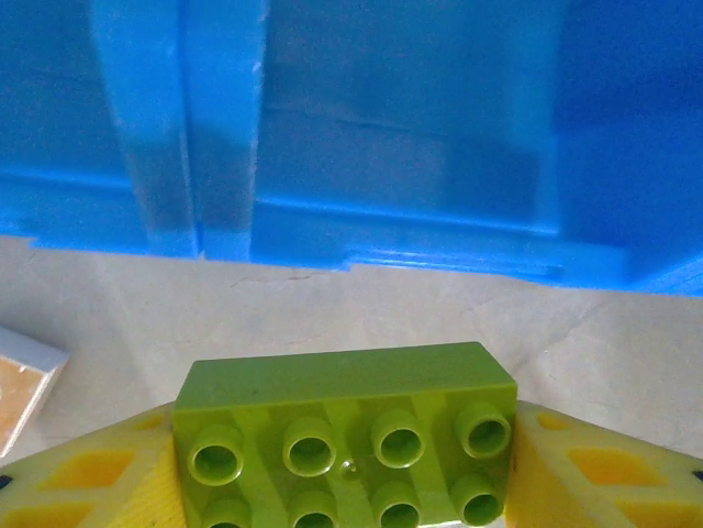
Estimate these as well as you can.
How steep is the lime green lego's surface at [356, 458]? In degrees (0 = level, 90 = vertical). 7°
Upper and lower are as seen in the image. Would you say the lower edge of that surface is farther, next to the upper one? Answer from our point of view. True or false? True
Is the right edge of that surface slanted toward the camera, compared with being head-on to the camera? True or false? False
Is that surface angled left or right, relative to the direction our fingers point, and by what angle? 6° right
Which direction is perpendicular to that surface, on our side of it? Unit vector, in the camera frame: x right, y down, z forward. x=0.12, y=0.16, z=-0.98
